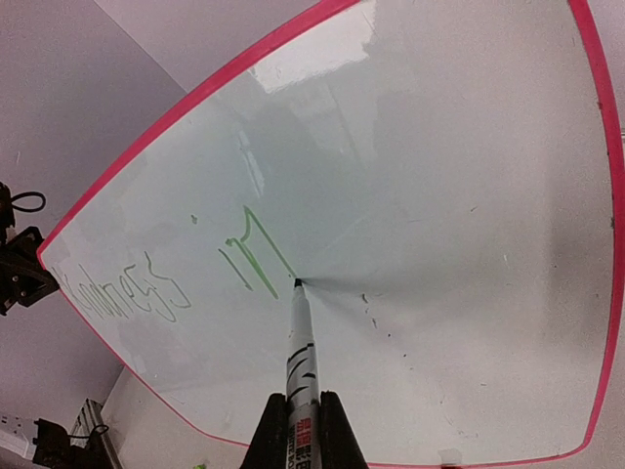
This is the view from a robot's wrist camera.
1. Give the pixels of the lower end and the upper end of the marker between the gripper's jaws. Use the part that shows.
(304, 468) and (300, 278)
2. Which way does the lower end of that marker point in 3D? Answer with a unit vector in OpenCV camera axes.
[0.04, 0.37, -0.93]
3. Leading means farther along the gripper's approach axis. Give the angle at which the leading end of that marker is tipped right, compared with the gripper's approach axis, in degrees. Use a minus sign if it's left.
-1
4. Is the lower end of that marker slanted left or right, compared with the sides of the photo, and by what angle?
1° right
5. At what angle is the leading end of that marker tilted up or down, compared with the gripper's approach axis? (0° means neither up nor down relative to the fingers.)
4° down
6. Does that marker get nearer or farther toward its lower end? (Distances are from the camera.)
nearer
